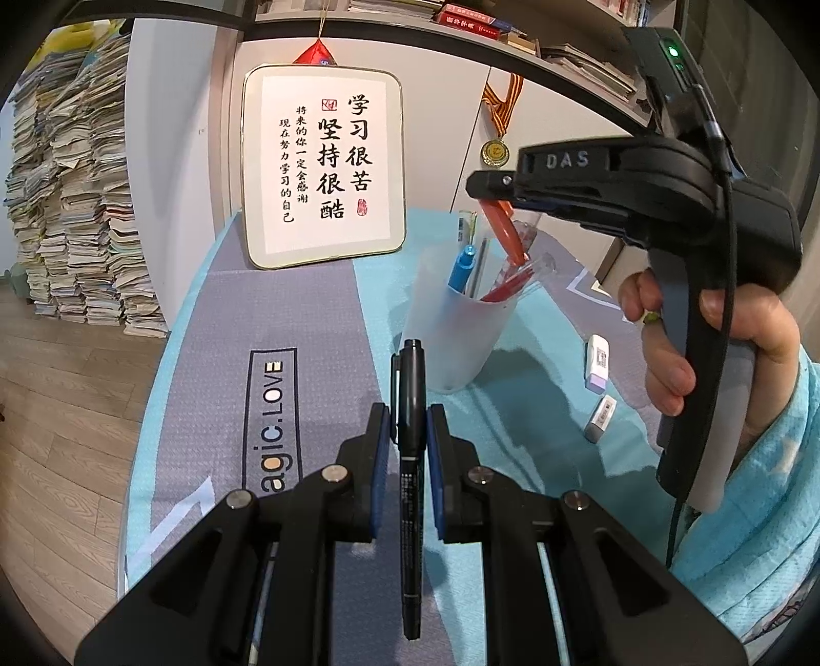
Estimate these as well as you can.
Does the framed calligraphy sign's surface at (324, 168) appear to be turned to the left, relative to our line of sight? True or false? False
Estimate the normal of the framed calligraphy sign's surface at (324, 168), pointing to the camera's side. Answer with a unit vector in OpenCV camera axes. x=0.51, y=0.30, z=-0.81
